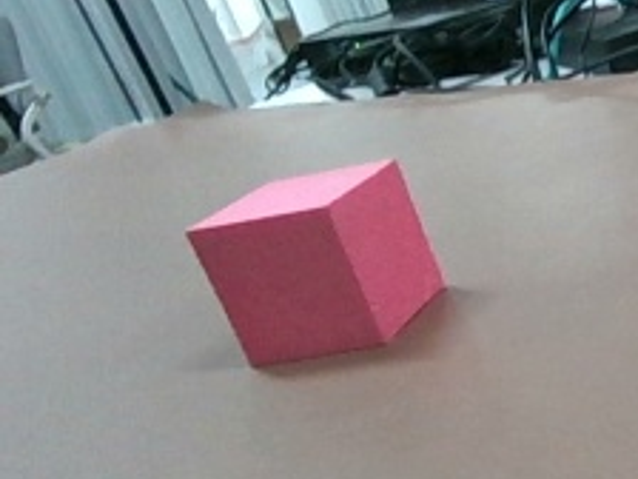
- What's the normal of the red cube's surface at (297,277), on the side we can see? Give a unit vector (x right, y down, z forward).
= x=-0.46, y=0.36, z=-0.81
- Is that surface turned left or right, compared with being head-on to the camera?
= left
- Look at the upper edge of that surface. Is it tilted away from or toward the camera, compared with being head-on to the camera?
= toward
